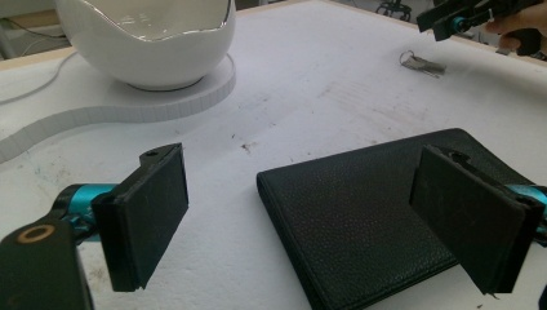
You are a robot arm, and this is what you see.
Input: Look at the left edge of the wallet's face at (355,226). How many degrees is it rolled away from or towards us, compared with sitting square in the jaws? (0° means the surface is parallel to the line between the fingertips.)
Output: 5 degrees towards us
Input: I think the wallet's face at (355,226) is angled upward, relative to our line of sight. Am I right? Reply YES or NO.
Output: YES
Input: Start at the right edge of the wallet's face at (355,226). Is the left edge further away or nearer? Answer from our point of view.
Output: nearer
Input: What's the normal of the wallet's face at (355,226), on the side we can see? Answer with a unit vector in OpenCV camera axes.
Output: [0.09, -0.73, -0.68]
